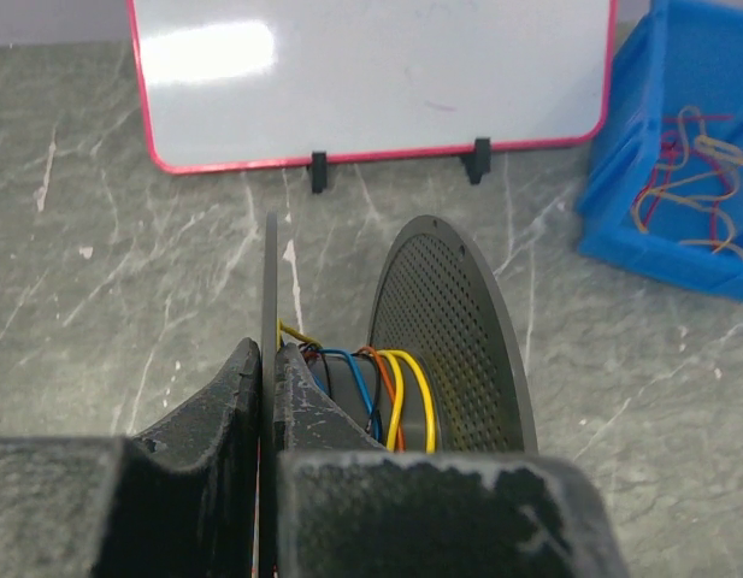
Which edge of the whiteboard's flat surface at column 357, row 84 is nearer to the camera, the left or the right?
left
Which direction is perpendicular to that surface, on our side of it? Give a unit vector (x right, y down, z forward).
(0.18, 0.28, -0.94)
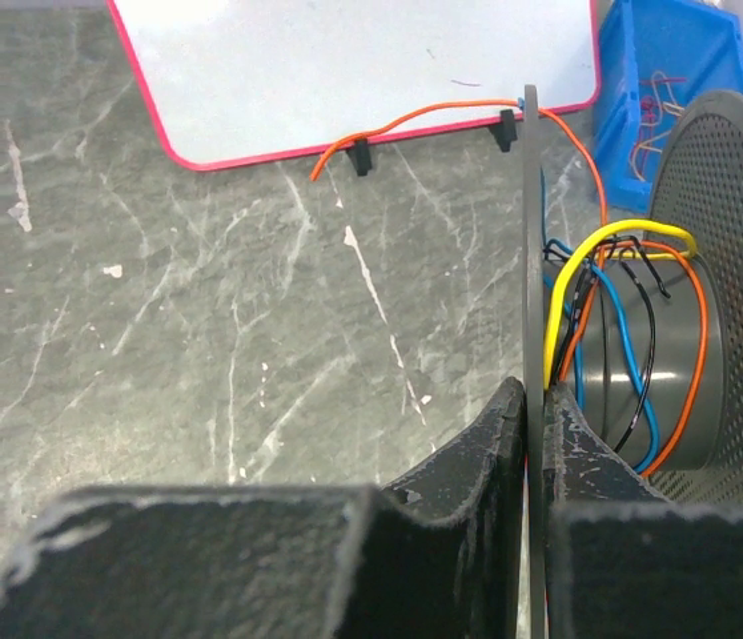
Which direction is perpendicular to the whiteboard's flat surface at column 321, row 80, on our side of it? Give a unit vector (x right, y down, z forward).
(0.20, 0.33, -0.92)
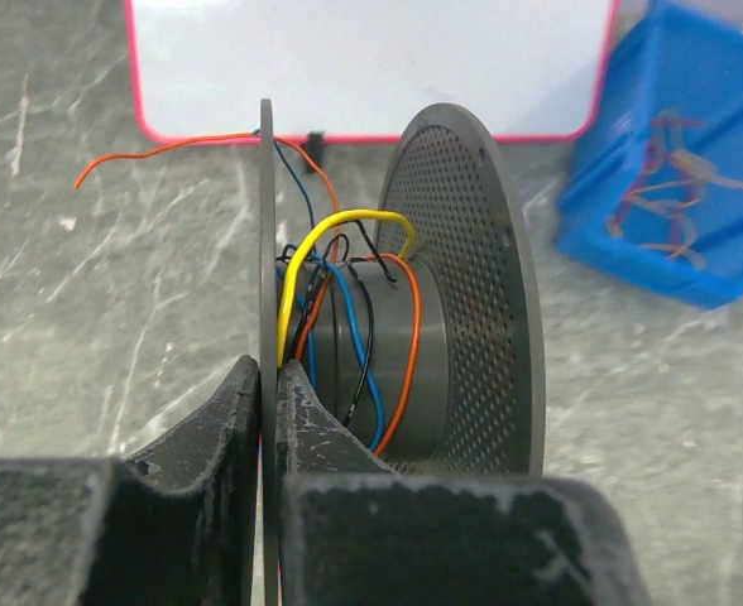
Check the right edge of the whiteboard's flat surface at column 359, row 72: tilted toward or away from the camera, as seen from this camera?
away
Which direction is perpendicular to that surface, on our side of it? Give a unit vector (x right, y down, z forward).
(0.25, 0.40, -0.88)
